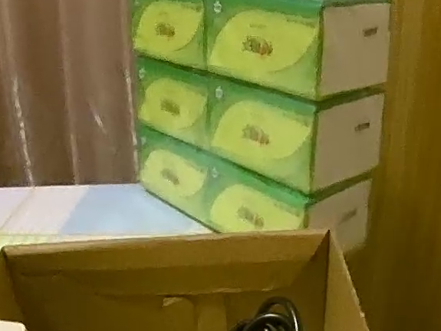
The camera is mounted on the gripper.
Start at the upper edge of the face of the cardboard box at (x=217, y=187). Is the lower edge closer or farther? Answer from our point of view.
farther

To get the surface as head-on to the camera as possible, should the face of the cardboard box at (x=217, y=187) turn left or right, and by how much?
turn it 53° right

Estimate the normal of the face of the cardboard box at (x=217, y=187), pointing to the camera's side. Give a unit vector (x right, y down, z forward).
(-0.77, 0.22, -0.60)

